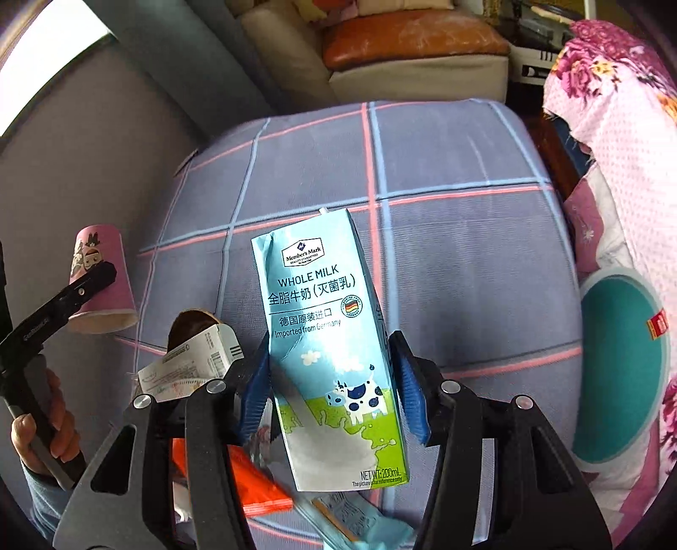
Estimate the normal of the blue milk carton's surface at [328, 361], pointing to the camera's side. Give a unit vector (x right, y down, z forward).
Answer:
(-0.20, -0.26, -0.94)
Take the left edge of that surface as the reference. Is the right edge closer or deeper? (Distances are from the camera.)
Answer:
closer
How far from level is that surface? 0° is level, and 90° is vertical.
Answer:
9 degrees
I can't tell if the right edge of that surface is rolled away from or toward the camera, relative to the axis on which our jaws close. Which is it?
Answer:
toward
